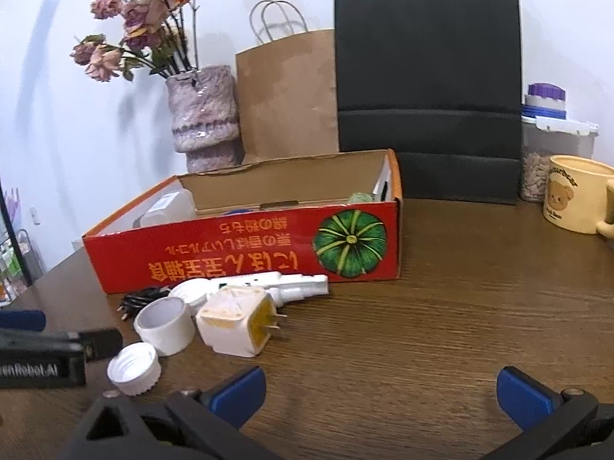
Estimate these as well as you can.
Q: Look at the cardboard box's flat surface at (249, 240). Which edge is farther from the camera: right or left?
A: left
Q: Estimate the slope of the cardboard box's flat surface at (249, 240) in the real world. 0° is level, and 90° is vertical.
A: 88°
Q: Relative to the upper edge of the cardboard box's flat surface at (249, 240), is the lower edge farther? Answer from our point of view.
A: yes
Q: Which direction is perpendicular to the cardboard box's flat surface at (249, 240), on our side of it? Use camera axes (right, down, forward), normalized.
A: x=-0.17, y=0.43, z=-0.89
